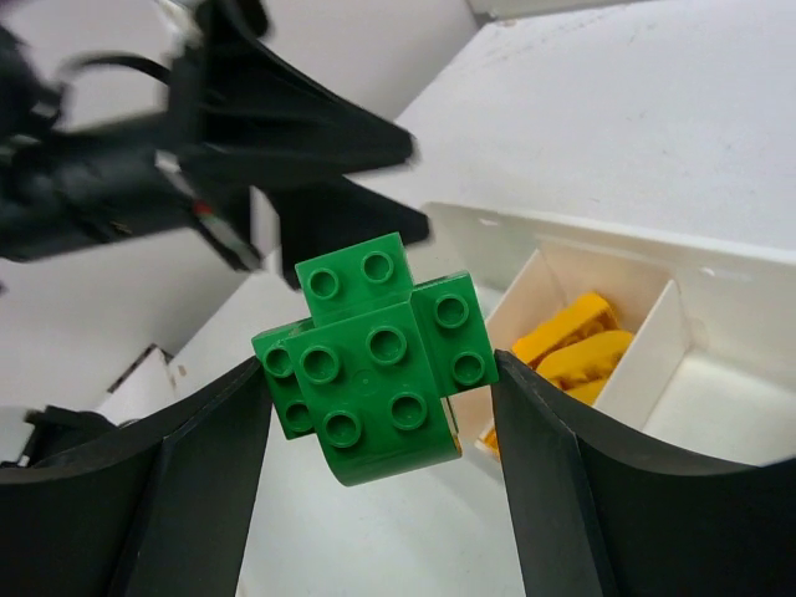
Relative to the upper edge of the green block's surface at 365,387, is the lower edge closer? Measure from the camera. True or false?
false

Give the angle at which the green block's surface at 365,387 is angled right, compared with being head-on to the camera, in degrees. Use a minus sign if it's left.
-6

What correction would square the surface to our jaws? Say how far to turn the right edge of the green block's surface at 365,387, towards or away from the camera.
turn it 1 degree away from the camera

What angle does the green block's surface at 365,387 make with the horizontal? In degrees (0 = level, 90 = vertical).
55 degrees

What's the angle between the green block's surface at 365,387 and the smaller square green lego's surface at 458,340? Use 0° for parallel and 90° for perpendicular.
8 degrees

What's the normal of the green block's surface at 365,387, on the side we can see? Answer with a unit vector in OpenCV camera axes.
[-0.03, 0.09, -1.00]

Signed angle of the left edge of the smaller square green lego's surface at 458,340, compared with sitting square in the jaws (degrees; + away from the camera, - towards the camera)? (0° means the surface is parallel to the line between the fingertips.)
-3

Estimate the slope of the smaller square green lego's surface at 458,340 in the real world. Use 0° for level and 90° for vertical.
53 degrees

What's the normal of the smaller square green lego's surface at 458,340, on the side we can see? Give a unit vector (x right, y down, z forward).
[0.03, -0.03, -1.00]

